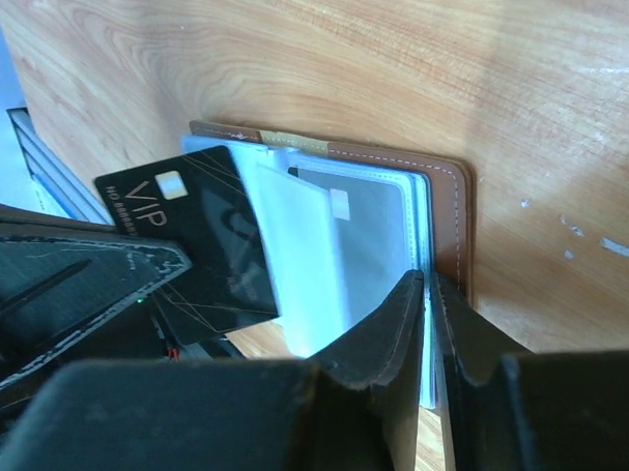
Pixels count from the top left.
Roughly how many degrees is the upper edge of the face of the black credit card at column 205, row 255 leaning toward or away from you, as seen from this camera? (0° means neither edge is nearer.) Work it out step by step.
Normal (right, down, forward): (-0.02, 0.31, -0.95)
Result: toward me by 21 deg
